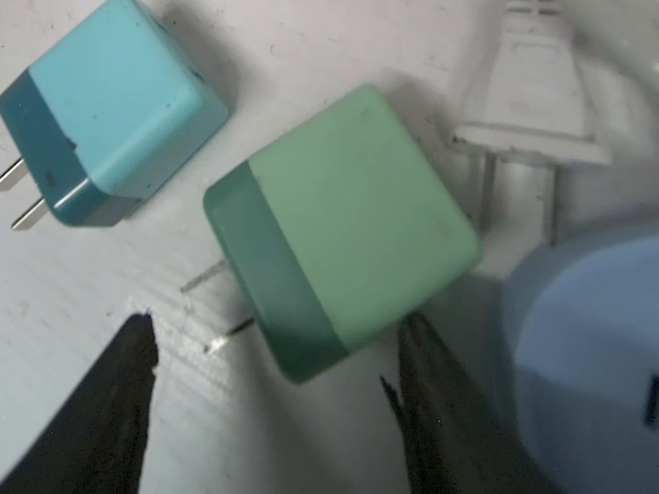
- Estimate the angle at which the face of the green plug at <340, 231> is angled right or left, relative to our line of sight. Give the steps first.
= Normal (right, down, forward): [-0.09, -0.01, -1.00]
Result: left by 4°
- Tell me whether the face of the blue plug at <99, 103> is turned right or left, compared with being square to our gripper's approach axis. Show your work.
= Normal (right, down, forward): [-0.07, 0.05, -1.00]
Fingers: [-0.10, -0.72, 0.68]
Result: left
